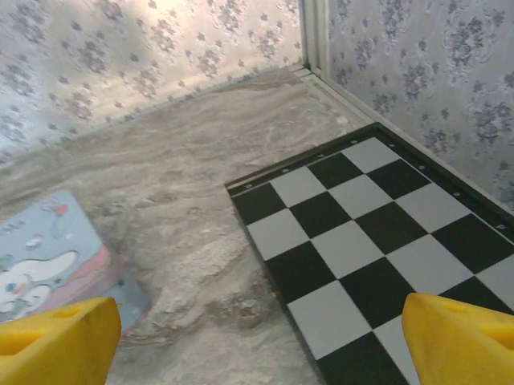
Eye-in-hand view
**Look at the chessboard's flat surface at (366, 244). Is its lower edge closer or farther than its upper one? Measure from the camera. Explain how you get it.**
Normal (right, down, forward): (-0.18, -0.70, -0.70)
Result: Closer.

